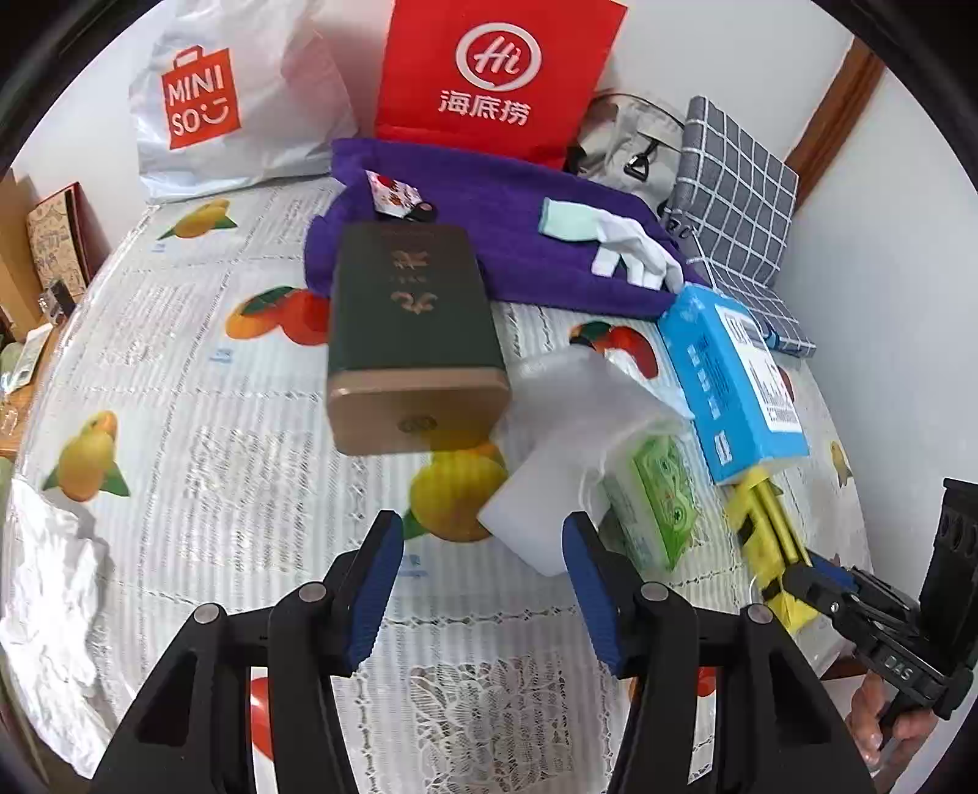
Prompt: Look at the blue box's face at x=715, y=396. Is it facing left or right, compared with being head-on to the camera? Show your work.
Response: Normal (right, down, forward): [-0.98, -0.01, -0.22]
Result: Left.

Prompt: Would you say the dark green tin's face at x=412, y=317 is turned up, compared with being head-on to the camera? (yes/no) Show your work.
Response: Normal (right, down, forward): [0.25, -0.51, -0.82]
Result: Yes.

